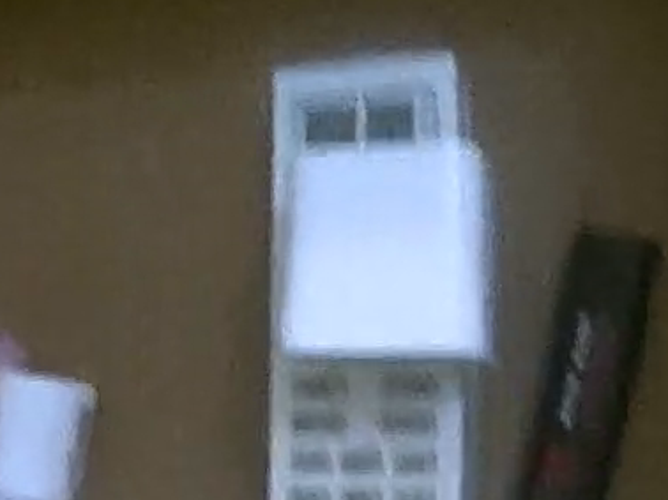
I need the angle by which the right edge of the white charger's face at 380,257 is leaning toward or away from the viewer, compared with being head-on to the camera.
toward the viewer by 12 degrees
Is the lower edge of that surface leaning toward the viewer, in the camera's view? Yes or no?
yes
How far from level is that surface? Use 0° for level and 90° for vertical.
15 degrees
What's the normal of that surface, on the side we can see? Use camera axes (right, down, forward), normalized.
x=-0.25, y=-0.20, z=-0.95
